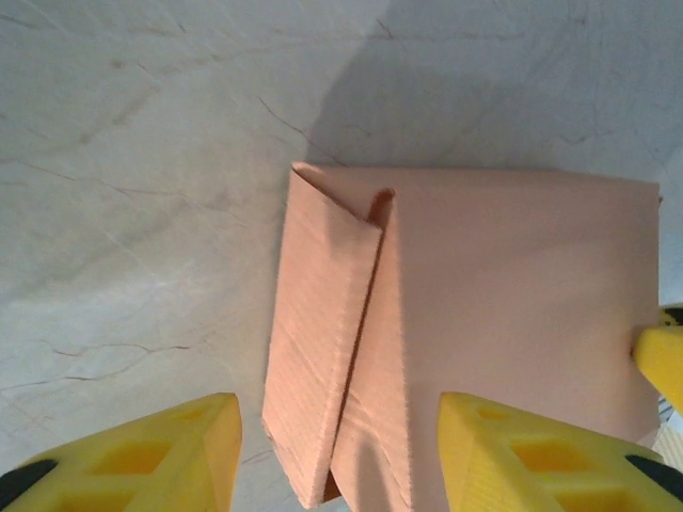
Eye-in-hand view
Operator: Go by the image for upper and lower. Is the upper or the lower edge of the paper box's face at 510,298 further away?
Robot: the lower edge
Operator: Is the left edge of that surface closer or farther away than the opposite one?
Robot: closer
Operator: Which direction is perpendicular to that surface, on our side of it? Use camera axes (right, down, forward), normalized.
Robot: x=0.53, y=0.08, z=-0.84
